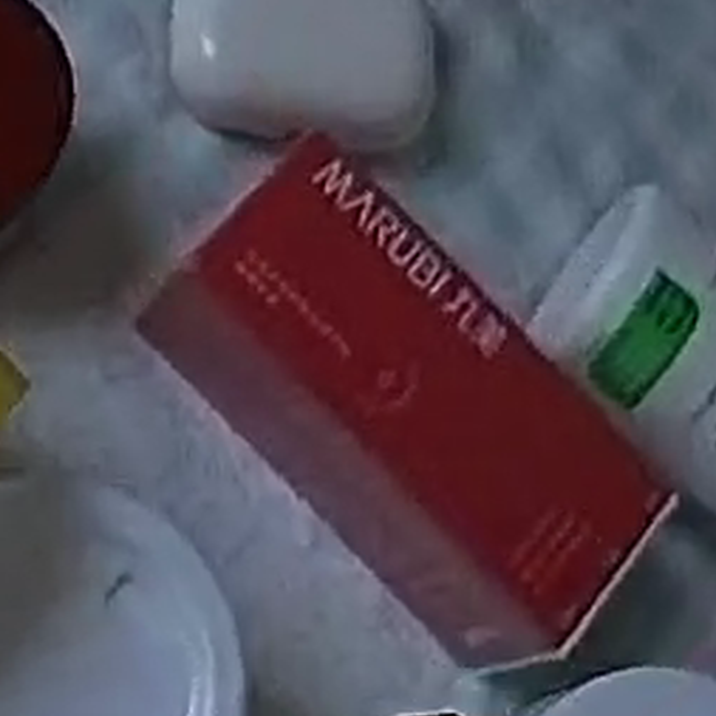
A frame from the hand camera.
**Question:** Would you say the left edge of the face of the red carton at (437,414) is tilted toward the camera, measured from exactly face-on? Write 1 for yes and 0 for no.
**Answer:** 1

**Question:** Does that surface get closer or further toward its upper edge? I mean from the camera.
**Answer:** further

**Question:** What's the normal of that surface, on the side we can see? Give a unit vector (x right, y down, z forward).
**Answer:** x=0.36, y=-0.24, z=-0.90

